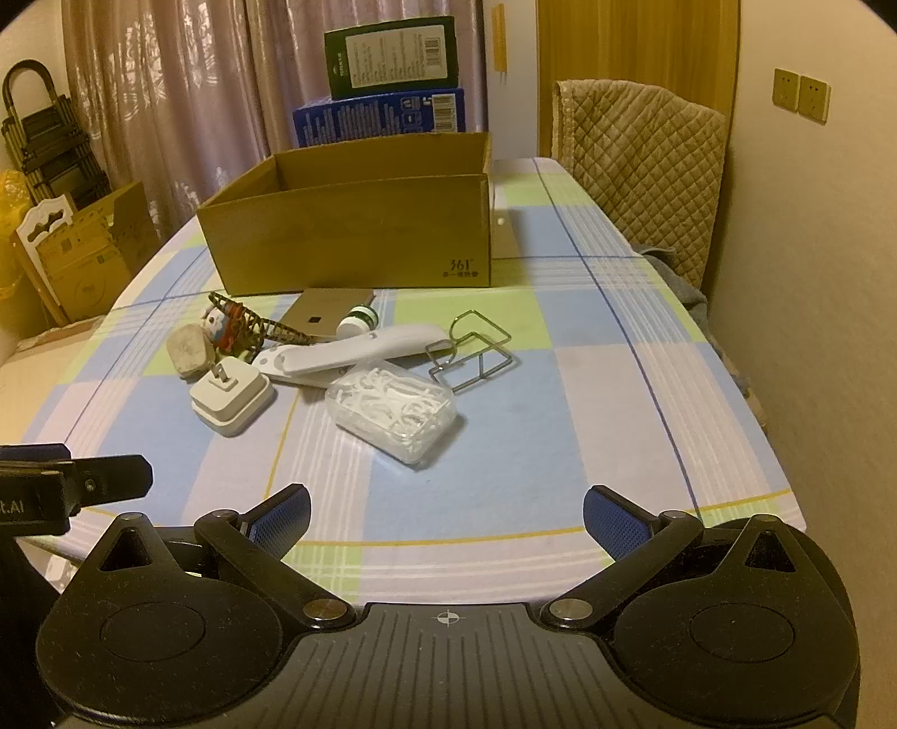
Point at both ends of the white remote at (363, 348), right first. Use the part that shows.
(446, 331) and (280, 367)
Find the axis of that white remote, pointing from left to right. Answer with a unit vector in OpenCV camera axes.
x=0.93, y=-0.21, z=0.31
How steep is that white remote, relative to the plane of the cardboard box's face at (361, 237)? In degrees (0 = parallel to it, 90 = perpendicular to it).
27 degrees
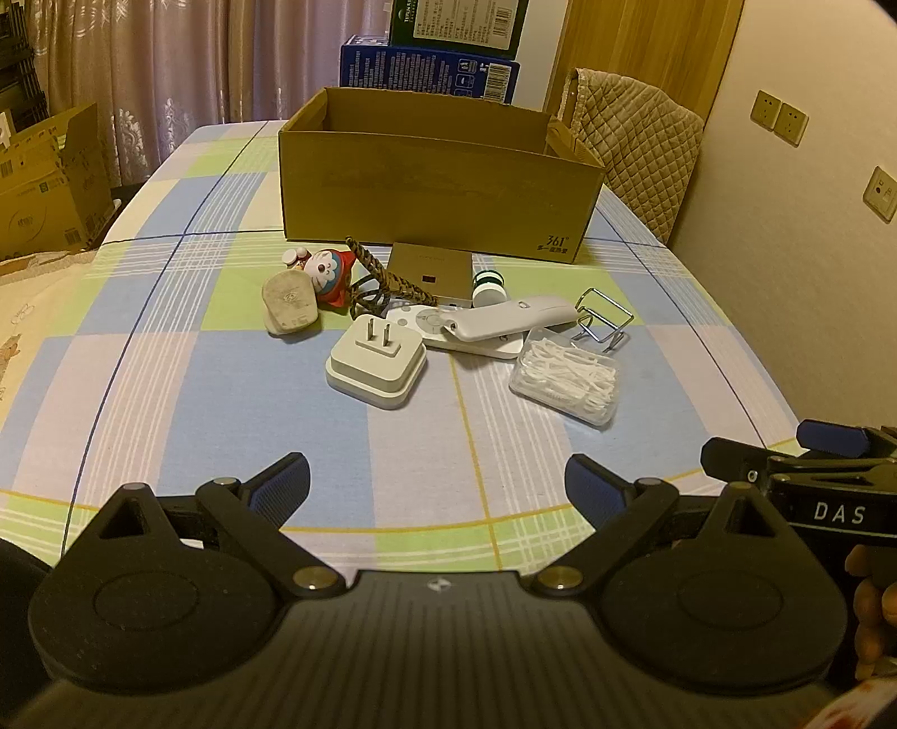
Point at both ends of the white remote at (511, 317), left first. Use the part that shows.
(445, 330) and (577, 304)
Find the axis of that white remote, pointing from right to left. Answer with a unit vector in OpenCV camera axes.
x=-0.83, y=0.21, z=-0.51
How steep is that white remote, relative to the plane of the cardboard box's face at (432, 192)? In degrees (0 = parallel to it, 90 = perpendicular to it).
26 degrees
